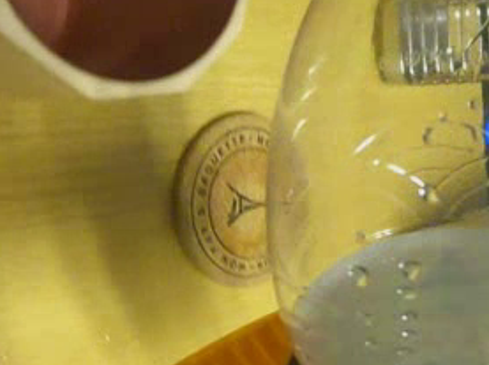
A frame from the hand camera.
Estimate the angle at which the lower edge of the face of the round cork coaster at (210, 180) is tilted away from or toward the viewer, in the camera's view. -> 8 degrees toward the viewer
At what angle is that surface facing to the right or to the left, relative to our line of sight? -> 42 degrees to the right
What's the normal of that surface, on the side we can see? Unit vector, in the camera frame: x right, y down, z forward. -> [0.70, -0.11, -0.70]
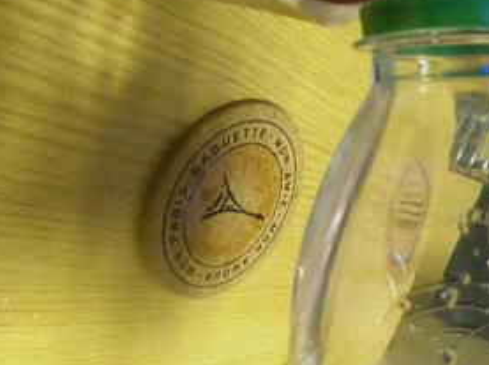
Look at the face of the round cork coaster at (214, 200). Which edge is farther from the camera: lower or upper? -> the lower edge
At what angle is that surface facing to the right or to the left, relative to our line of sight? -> 46 degrees to the right
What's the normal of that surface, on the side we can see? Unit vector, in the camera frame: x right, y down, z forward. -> [0.72, 0.26, -0.64]
